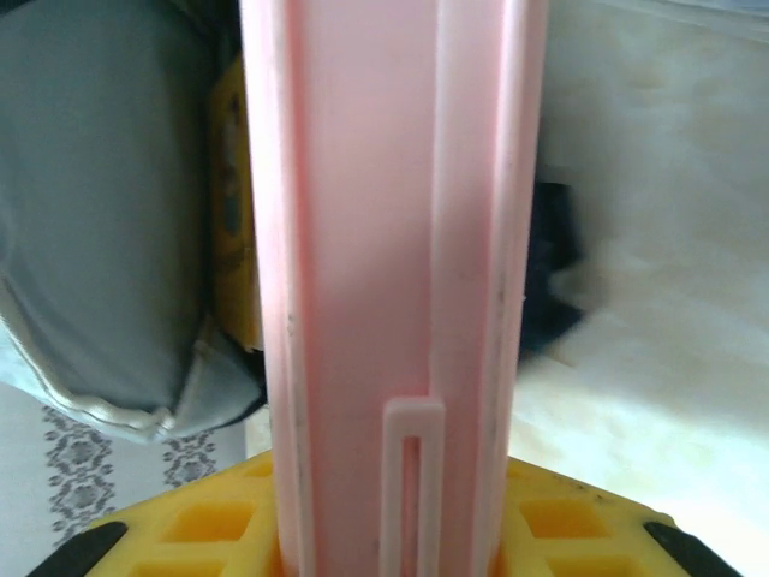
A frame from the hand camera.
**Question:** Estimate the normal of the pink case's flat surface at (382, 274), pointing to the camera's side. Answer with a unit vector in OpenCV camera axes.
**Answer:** [-0.01, 0.18, -0.98]

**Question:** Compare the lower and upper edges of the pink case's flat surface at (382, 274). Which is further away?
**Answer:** lower

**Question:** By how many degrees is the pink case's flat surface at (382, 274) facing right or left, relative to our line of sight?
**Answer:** left by 1 degree

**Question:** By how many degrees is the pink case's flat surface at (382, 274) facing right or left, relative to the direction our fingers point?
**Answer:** left by 1 degree

